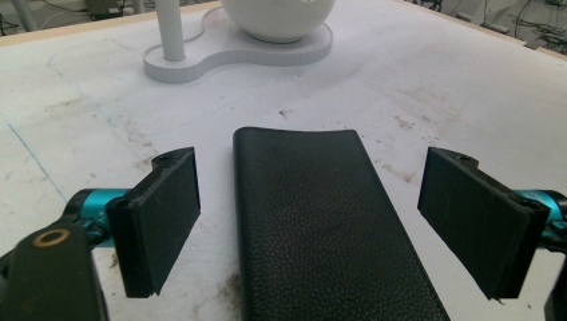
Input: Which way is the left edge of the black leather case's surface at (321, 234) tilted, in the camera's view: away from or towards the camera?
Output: Towards the camera
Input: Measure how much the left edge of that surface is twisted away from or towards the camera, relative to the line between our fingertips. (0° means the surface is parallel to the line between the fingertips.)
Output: 7° towards the camera
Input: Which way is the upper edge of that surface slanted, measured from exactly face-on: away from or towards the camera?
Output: Away from the camera
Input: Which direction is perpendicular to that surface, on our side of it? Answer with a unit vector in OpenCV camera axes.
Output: (0.13, -0.72, -0.68)
